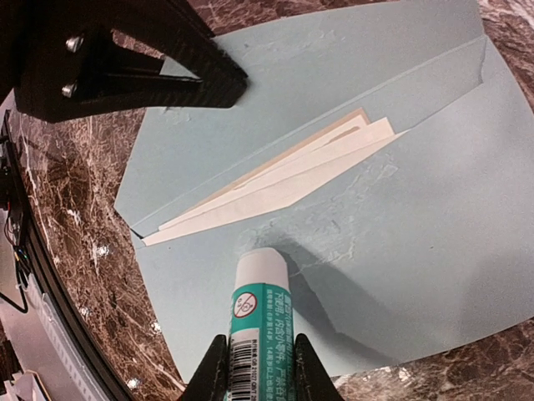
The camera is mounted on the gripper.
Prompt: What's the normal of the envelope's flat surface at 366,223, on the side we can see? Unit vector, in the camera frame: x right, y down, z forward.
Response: [-0.44, 0.04, -0.90]

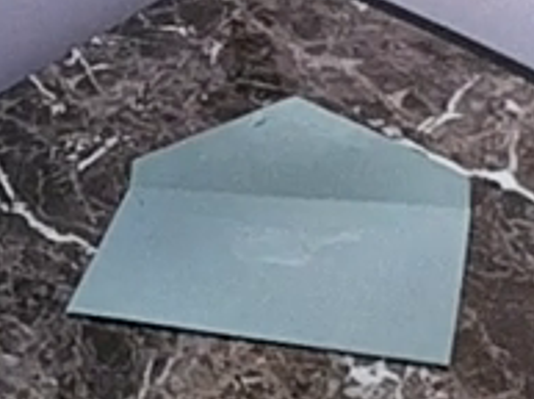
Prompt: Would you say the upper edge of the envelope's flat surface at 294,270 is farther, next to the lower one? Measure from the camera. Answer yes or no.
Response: yes

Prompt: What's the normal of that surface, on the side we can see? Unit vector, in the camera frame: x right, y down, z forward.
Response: [-0.12, -0.70, -0.70]

